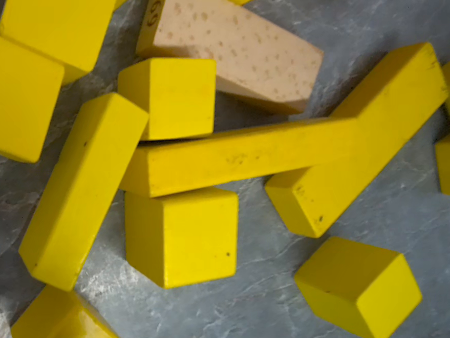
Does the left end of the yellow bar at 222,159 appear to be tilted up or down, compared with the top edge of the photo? down
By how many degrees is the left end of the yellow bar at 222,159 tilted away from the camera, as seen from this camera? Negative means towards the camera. -43
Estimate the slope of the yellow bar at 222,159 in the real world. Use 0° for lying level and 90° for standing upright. 0 degrees
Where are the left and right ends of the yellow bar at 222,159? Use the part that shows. 119,178 and 359,133
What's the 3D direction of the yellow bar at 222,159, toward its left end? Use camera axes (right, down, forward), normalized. [-0.76, 0.13, -0.64]
